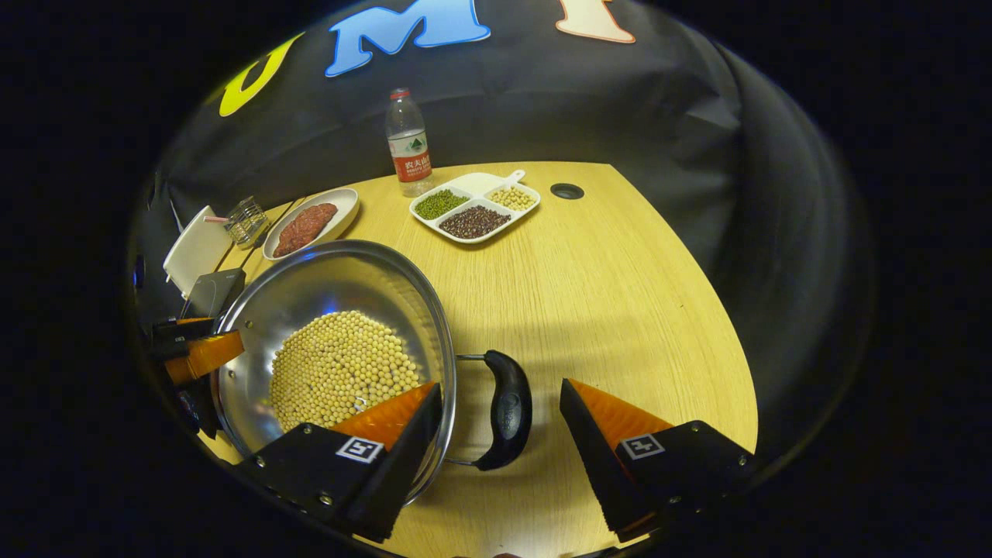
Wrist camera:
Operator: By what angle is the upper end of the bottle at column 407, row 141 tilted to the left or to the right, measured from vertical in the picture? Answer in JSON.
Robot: {"direction": "left", "degrees": 11}
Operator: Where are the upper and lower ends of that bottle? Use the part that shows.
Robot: column 398, row 88 and column 419, row 195
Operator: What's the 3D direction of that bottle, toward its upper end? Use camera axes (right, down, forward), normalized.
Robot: (-0.06, -0.72, -0.69)
